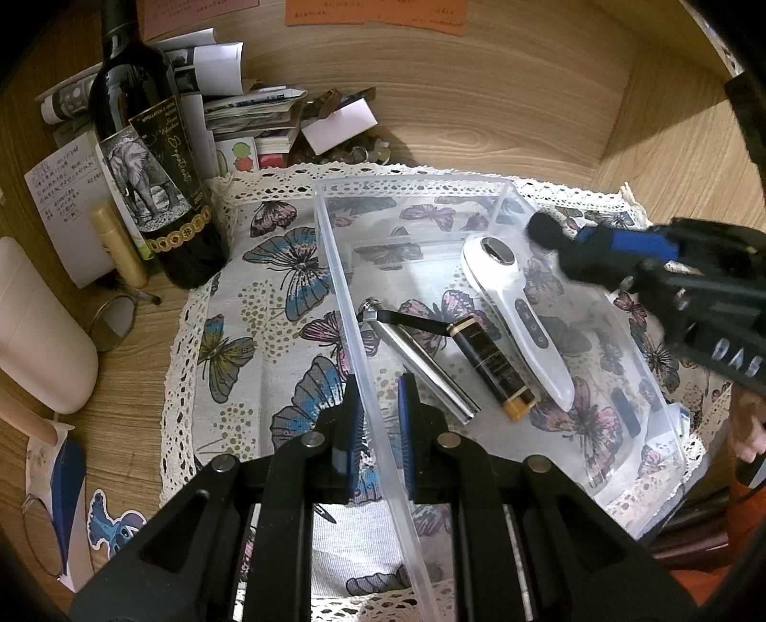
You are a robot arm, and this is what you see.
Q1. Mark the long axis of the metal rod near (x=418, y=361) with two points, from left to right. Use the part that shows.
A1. (x=360, y=305) and (x=475, y=415)

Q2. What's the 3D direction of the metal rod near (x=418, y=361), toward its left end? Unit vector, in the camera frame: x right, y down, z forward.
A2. (-0.67, -0.63, 0.40)

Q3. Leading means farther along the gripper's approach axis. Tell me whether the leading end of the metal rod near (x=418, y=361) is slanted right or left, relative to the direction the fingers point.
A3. left

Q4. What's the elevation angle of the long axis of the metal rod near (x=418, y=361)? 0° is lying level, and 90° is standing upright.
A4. 1 deg

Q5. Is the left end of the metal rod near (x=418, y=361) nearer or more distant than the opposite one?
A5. more distant

